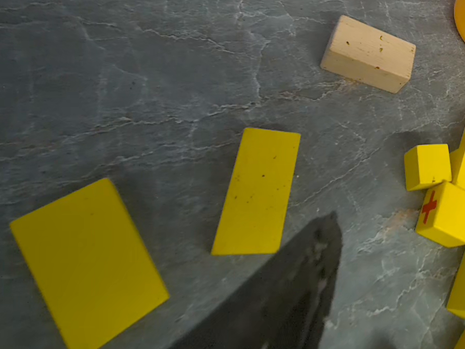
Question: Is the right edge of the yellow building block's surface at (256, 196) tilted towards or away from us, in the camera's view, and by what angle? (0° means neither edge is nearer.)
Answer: 3 degrees away.

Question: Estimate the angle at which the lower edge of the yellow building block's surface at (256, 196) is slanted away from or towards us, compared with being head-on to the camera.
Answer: 7 degrees towards.

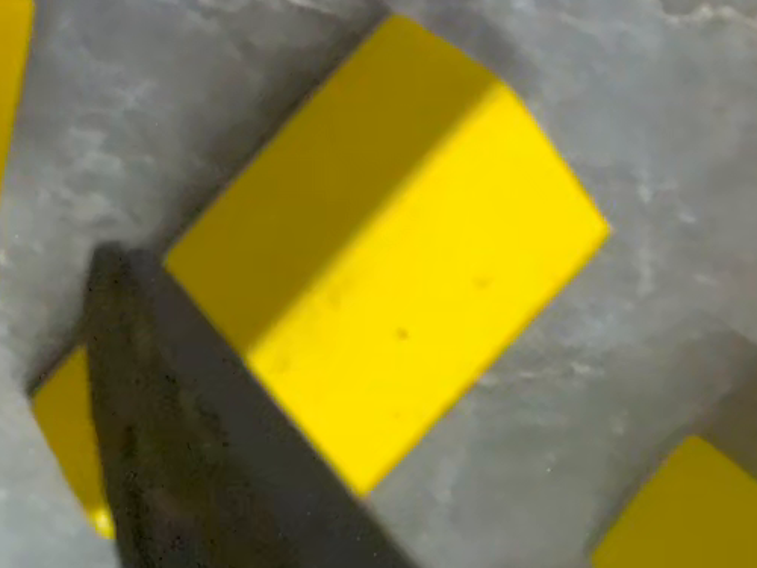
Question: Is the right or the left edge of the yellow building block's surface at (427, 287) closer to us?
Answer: Left.

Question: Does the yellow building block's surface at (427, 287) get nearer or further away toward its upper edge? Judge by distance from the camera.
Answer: Nearer.

